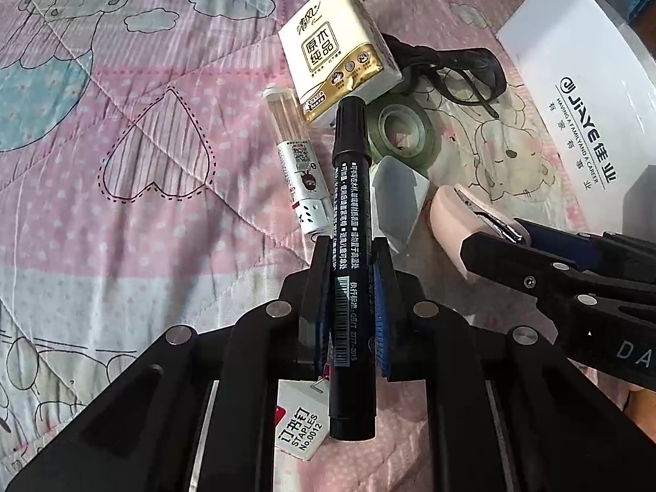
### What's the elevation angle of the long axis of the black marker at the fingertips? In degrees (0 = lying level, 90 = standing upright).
6°

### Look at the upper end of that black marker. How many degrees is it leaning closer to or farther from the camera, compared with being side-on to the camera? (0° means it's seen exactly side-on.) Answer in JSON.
{"direction": "farther", "degrees": 21}

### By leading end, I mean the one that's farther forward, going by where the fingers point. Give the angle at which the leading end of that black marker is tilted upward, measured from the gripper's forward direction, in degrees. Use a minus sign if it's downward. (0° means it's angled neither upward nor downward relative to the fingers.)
40

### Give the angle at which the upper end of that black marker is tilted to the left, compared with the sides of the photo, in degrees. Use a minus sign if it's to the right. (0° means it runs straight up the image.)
1

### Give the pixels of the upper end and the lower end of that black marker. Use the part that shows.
(350, 96) and (353, 440)

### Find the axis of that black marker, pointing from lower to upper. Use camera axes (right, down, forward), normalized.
[0.02, -0.94, 0.33]

